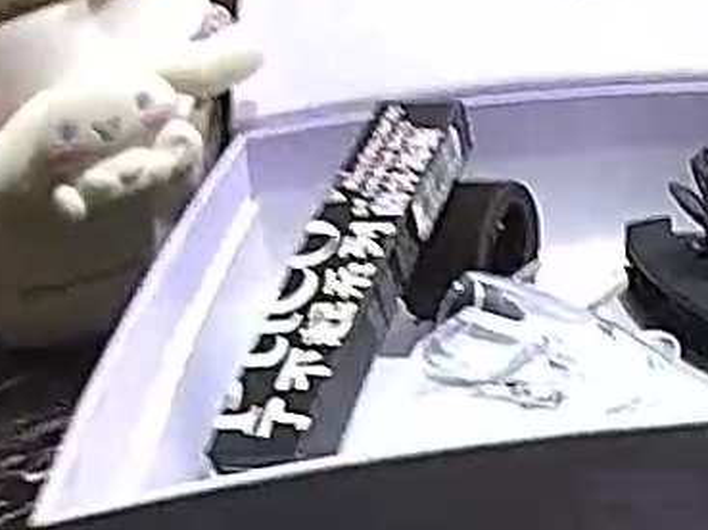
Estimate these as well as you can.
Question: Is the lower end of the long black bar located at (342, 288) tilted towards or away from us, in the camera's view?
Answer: Towards.

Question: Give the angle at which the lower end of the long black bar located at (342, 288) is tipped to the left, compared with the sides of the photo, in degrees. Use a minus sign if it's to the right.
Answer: 24

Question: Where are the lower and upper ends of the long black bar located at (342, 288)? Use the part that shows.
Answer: (261, 490) and (438, 93)

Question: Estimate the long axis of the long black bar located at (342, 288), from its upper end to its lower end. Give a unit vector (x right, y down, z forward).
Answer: x=-0.30, y=0.73, z=-0.62

